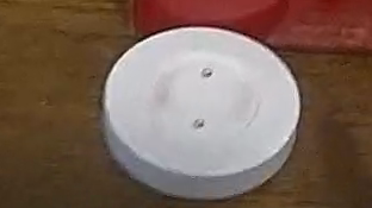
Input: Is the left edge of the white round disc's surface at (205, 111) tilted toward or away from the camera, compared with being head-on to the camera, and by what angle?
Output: toward by 6°
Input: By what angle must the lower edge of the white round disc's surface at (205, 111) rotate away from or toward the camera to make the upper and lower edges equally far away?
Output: turn it away from the camera by 37°
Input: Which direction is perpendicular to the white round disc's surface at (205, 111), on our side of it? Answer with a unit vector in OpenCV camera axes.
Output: x=0.07, y=-0.60, z=-0.79
